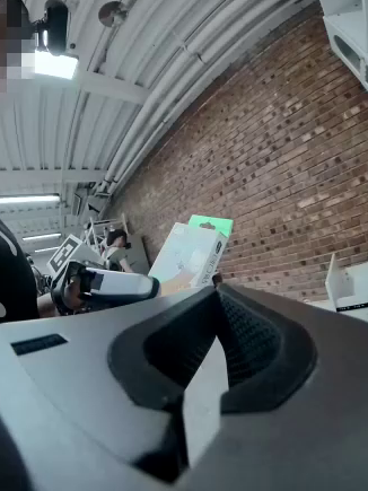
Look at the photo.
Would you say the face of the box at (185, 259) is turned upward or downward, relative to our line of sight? Upward
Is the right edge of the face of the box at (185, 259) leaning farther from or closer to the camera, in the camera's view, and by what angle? 35 degrees closer to the camera
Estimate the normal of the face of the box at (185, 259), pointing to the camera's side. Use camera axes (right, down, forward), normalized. (-0.55, -0.37, -0.75)
